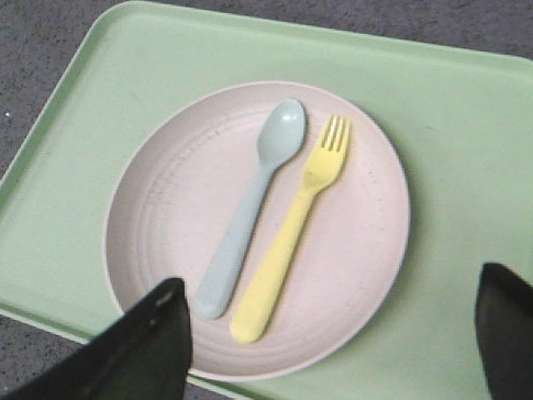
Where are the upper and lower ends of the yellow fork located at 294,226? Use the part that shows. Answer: 346,118 and 238,340
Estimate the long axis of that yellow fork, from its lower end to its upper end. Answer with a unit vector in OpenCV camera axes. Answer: (0.44, -0.86, 0.26)
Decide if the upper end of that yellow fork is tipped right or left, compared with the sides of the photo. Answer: right
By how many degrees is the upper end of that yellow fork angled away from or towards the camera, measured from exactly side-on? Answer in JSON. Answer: {"direction": "away", "degrees": 15}
